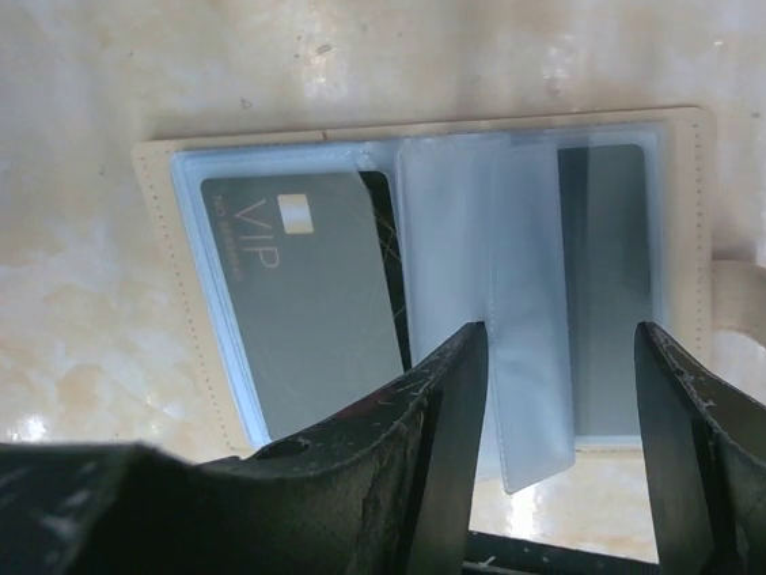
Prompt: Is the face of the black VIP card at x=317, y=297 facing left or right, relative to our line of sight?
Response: Left.

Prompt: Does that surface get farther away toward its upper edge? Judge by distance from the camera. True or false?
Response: False.

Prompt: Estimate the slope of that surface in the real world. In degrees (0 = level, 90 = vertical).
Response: 4 degrees.

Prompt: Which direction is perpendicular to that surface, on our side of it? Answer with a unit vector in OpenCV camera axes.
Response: x=-0.44, y=0.38, z=-0.81

